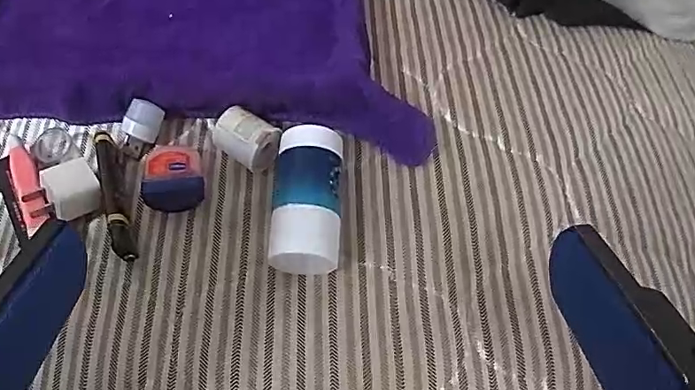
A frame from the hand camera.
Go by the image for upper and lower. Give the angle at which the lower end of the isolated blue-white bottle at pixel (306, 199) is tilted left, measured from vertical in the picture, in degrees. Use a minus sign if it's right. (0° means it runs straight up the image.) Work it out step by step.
Ends: lower (302, 274); upper (310, 124)
Result: 3
